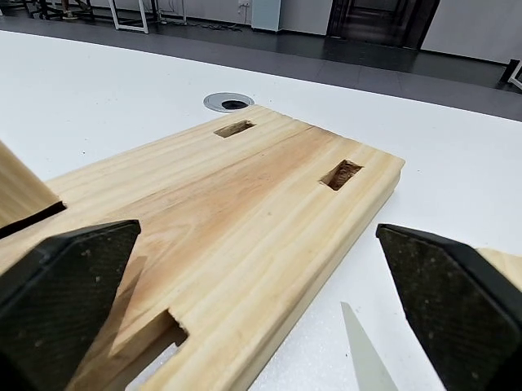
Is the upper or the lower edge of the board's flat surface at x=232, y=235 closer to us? Lower
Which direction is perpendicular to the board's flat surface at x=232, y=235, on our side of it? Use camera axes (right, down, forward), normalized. (0.07, -0.76, -0.65)
